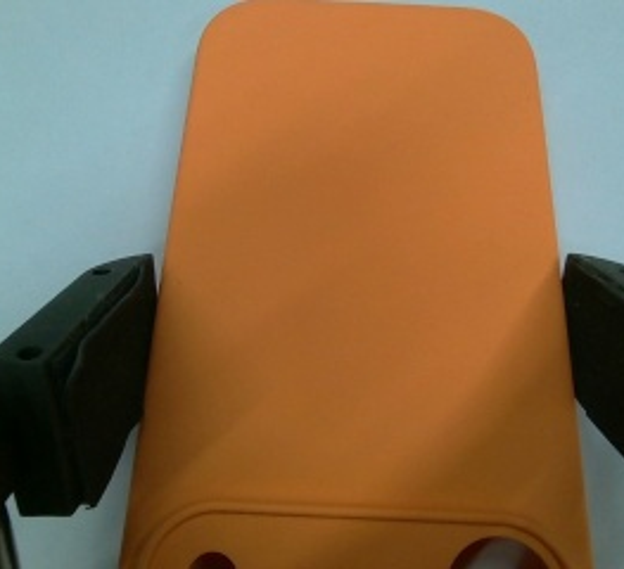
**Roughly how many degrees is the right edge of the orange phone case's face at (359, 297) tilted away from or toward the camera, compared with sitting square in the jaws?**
0°

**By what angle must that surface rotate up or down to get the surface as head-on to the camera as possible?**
turn it down by 18°

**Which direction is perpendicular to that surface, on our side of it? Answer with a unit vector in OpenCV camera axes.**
x=-0.02, y=-0.33, z=-0.94

